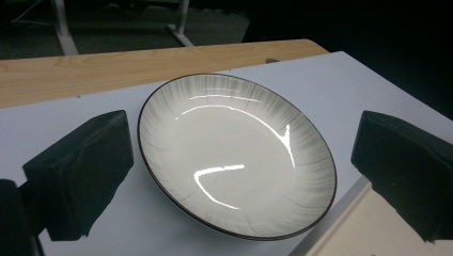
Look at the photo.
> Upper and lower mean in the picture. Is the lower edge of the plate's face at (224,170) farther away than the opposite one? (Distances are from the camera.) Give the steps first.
Normal (right, down, forward): x=0.31, y=-0.68, z=-0.67
Result: no
